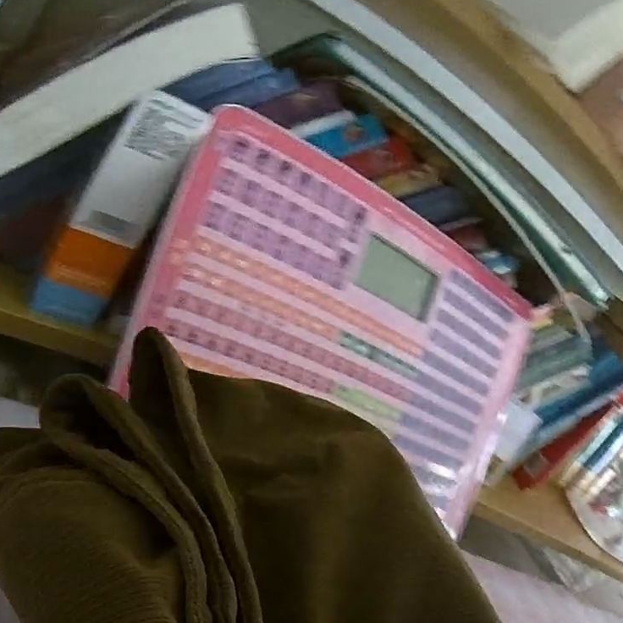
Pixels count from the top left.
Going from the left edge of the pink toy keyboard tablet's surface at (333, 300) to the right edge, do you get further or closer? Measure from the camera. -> further
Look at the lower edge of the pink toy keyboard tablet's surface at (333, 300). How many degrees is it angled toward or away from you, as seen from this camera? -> away from me by 4 degrees
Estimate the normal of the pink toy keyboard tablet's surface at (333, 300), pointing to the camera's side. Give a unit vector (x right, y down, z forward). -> x=0.58, y=0.07, z=-0.81
